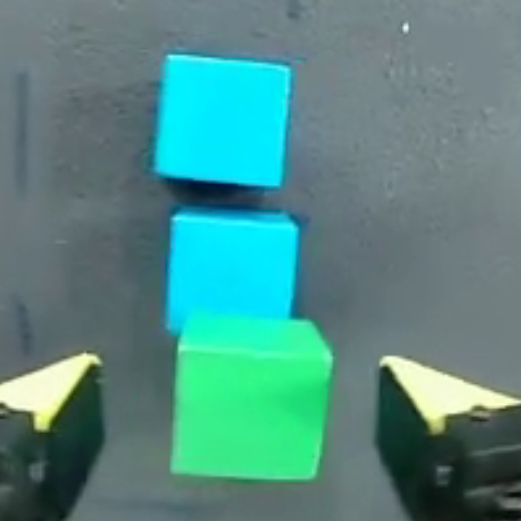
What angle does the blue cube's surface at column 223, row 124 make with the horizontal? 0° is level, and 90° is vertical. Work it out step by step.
Normal (right, down, forward): (0.09, 0.14, -0.99)
Up: (0.08, 0.15, -0.99)
Result: 1°
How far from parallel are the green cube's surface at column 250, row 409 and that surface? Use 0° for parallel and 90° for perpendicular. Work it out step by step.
Normal (right, down, forward): (0.06, 0.12, -0.99)
Other normal: (0.09, 0.14, -0.99)
Result: 2°
